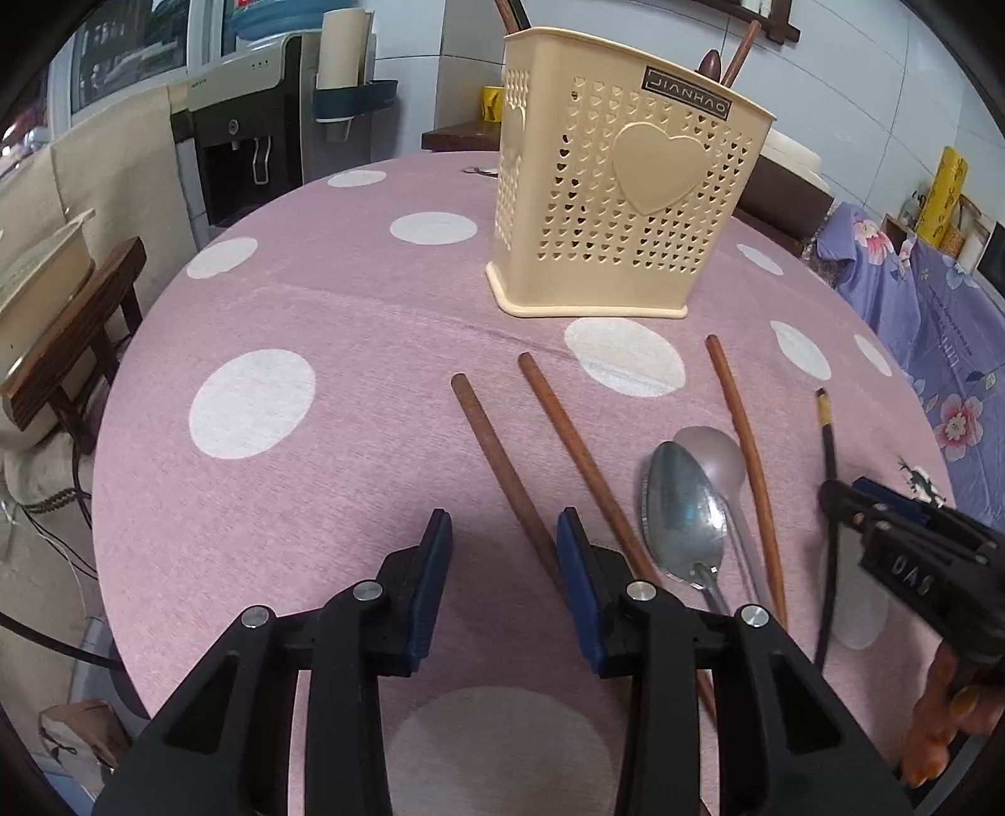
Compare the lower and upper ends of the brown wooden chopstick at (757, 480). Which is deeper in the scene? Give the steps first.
Ends: upper (709, 335); lower (780, 630)
Axis, lower to upper (right, down, forward): (0.12, -0.76, 0.64)
Result: The upper end

